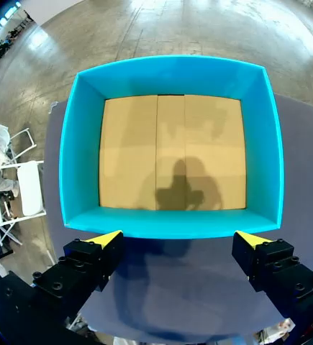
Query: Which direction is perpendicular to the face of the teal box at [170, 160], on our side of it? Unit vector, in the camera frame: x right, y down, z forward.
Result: x=-0.14, y=-0.01, z=-0.99
